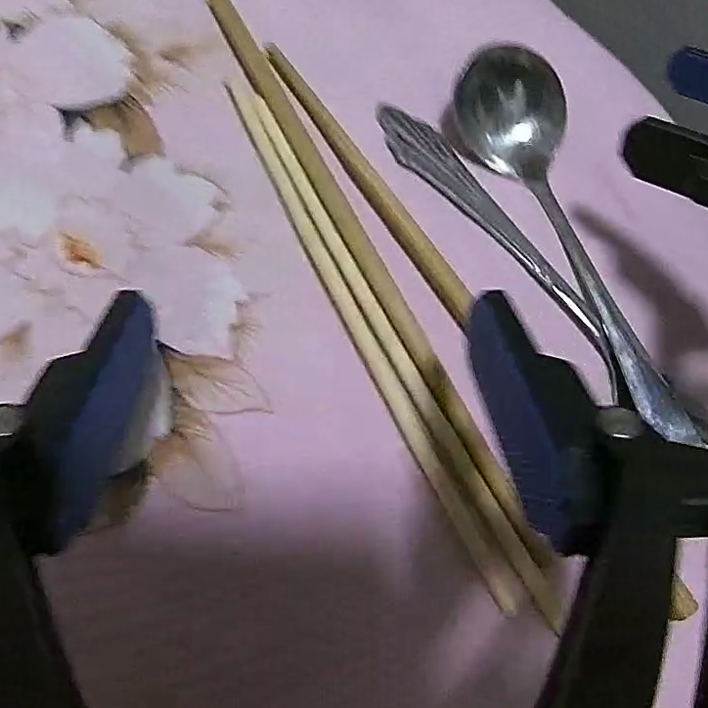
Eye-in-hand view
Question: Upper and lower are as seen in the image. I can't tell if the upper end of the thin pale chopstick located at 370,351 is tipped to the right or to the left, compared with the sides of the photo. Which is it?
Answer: left

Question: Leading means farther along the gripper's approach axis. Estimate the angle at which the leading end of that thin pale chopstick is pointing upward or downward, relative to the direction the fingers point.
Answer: up by 35°

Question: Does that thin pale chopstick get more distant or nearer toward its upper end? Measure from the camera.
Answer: more distant

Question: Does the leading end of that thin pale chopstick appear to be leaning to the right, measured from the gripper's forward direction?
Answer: no

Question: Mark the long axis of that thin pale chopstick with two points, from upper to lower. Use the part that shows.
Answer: 230,81 and 514,612

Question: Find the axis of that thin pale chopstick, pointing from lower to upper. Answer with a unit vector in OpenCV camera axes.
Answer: (-0.44, -0.85, 0.28)

